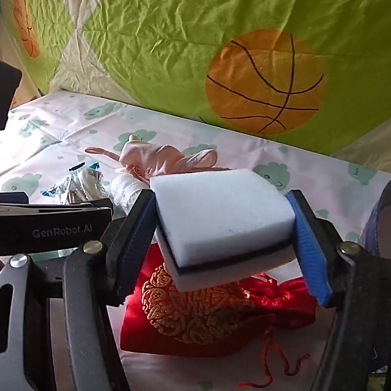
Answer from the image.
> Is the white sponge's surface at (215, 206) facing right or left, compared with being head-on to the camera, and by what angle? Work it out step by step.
Normal (right, down, forward): (0.00, -0.79, -0.62)
Result: 4° right
